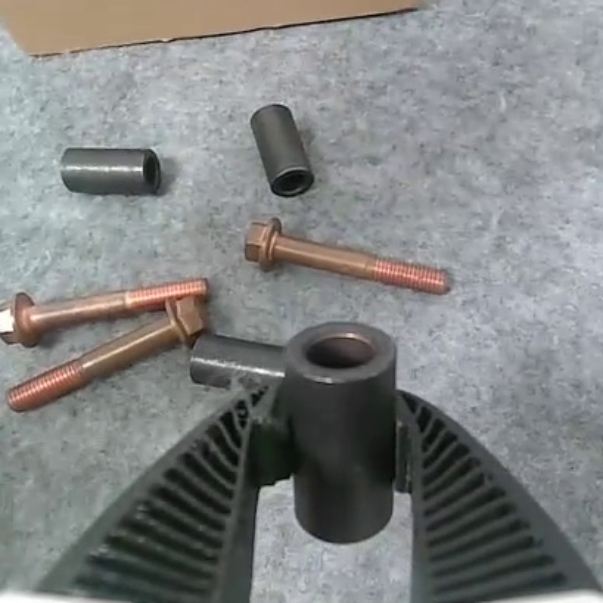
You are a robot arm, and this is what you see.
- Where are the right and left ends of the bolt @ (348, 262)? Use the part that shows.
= (449, 285) and (245, 240)
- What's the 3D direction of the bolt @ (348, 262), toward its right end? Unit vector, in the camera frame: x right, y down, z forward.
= (0.96, 0.22, -0.15)
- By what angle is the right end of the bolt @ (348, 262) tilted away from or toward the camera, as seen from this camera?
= 6° toward
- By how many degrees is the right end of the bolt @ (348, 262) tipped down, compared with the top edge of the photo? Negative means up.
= 12
